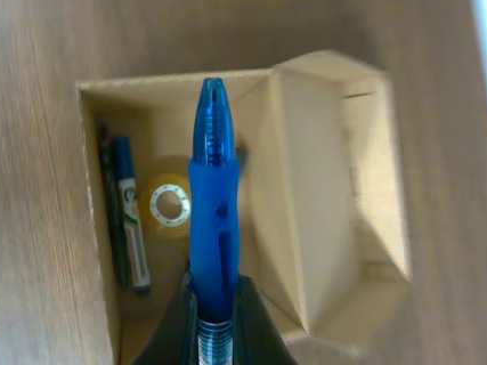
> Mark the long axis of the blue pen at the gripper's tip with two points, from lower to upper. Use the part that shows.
[214, 363] and [214, 79]
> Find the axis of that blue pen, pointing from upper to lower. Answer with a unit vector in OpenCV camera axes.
(-0.02, 0.98, 0.22)
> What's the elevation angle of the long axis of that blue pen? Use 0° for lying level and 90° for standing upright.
11°.
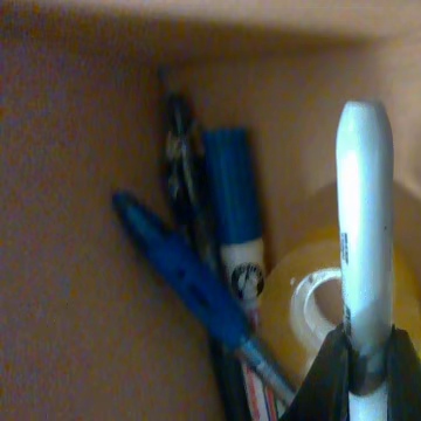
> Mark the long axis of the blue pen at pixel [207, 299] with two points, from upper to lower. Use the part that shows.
[118, 192] and [293, 399]
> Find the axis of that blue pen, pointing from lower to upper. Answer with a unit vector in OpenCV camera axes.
(-0.57, -0.81, -0.14)
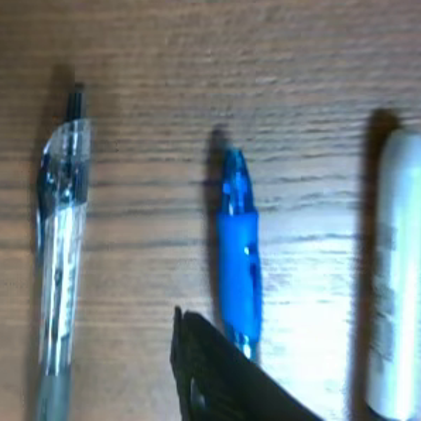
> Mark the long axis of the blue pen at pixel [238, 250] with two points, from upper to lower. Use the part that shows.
[233, 148] and [244, 360]
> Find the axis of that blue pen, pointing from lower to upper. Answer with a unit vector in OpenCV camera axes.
(-0.05, -0.95, -0.31)
